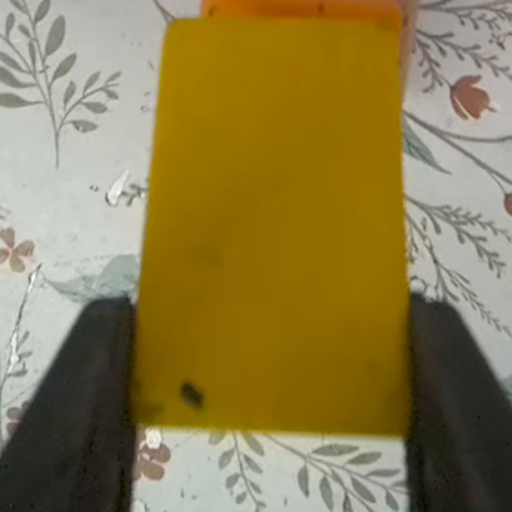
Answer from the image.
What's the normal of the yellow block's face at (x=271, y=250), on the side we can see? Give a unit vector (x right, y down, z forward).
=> [-0.06, -0.10, -0.99]
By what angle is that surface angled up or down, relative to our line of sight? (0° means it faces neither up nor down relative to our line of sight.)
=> 6° up
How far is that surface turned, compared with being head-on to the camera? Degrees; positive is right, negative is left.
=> -3
